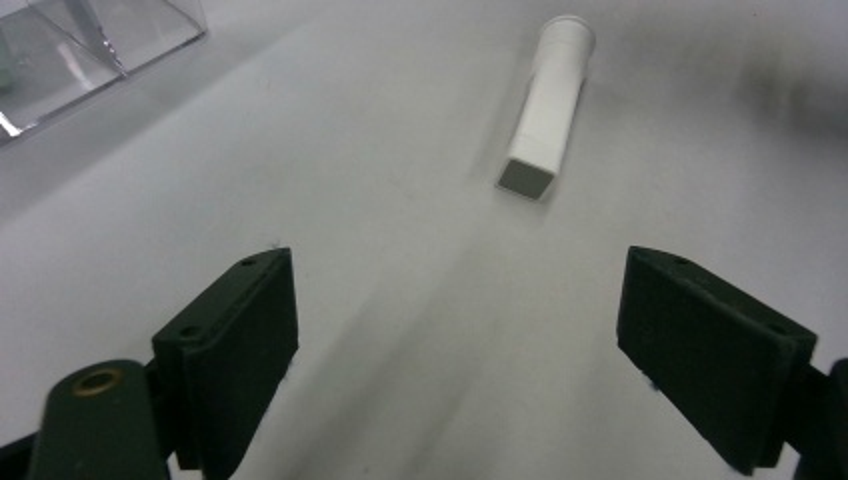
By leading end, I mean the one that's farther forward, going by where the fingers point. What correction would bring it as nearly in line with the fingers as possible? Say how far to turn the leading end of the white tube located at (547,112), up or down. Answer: Turn it down by 43 degrees.
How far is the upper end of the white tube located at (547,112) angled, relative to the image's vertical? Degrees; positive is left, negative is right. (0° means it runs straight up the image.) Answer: -17
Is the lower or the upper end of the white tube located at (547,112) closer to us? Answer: Lower.
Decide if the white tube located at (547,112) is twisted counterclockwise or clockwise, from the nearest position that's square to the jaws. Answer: Clockwise.
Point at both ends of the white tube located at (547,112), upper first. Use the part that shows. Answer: (576,17) and (522,196)
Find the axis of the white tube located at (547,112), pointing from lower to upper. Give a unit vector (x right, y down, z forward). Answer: (0.34, -0.82, 0.47)
